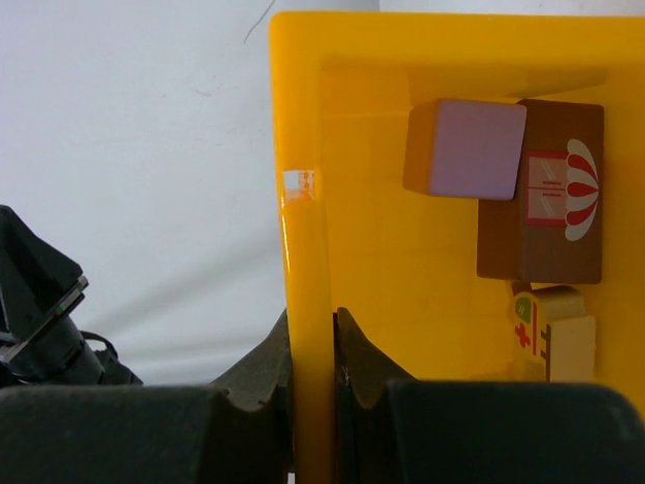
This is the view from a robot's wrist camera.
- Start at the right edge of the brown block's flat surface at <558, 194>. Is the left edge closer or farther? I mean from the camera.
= closer
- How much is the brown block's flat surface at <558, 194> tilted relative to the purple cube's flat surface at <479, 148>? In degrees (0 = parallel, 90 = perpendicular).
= 7°
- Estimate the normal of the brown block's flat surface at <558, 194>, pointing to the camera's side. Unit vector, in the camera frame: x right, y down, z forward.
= x=0.16, y=0.16, z=-0.98
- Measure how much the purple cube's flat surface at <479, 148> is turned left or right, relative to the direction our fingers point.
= 6° right
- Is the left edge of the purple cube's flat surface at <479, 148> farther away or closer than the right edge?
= closer
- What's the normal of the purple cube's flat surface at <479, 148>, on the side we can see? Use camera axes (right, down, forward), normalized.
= x=0.10, y=0.26, z=-0.96
